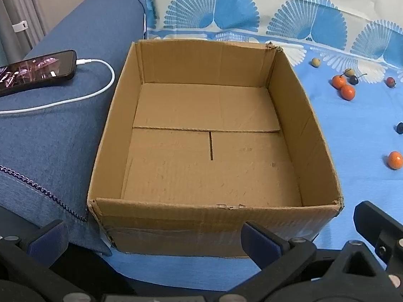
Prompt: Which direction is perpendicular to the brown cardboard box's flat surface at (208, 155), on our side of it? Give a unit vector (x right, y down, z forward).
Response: [0.06, -0.62, -0.78]

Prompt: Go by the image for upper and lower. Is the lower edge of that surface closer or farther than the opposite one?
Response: Closer.

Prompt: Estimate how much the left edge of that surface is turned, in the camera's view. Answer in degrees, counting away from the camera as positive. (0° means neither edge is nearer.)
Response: -6

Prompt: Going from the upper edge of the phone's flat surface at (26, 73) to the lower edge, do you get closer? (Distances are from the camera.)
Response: Yes.

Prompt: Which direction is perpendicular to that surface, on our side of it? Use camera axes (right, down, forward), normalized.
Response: [0.12, -0.61, -0.79]

